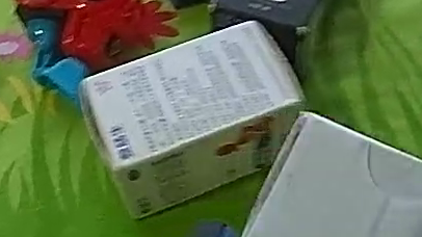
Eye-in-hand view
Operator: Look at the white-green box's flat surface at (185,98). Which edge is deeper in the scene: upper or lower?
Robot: upper
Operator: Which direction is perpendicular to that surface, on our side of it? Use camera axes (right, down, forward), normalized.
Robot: x=-0.03, y=-0.53, z=-0.85
